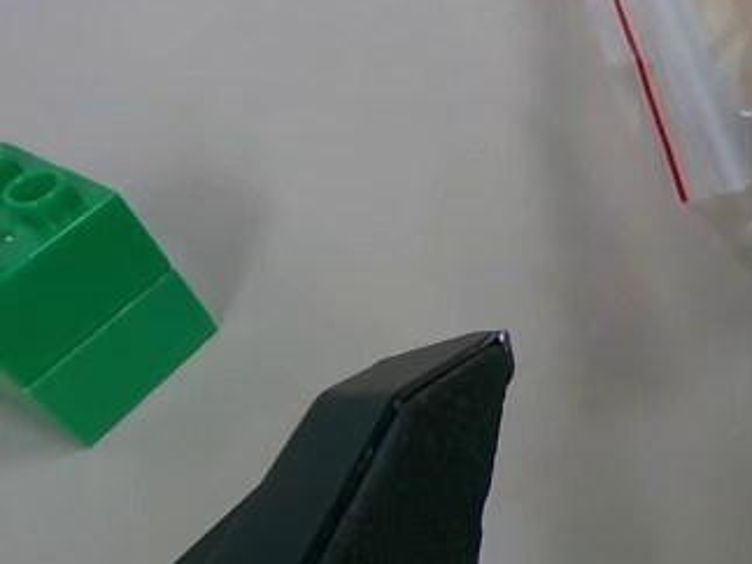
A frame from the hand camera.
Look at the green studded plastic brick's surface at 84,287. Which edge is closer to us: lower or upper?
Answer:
The upper edge.
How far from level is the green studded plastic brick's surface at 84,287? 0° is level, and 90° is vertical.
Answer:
83 degrees.
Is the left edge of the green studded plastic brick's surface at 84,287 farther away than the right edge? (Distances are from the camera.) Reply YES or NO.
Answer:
NO
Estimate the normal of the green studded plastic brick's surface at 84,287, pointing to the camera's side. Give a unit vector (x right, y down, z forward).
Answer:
(0.64, 0.30, -0.71)
